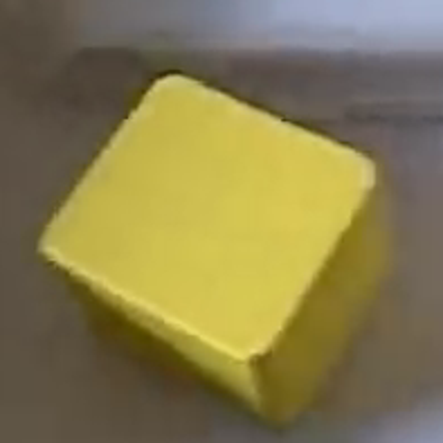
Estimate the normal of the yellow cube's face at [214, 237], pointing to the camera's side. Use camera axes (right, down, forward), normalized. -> x=-0.15, y=-0.43, z=-0.89
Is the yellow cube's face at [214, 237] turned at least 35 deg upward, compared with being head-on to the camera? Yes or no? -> No
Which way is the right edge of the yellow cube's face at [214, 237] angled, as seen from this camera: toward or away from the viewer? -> Toward
